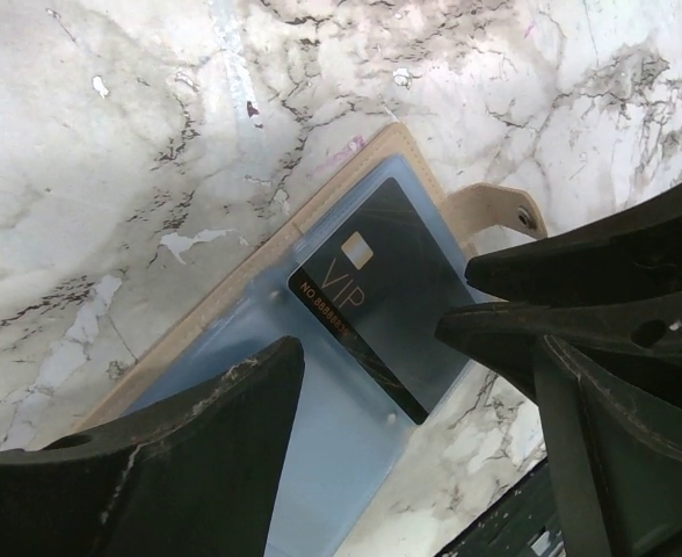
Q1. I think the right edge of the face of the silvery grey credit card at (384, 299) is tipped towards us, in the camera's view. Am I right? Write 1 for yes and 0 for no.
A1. 0

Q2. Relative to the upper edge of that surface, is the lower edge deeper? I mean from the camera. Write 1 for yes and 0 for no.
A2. 1

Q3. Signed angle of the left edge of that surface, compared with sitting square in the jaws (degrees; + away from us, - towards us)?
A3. -43

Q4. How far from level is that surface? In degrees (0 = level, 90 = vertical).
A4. 1°

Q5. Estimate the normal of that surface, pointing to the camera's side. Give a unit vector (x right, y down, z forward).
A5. (0.53, 0.12, -0.84)

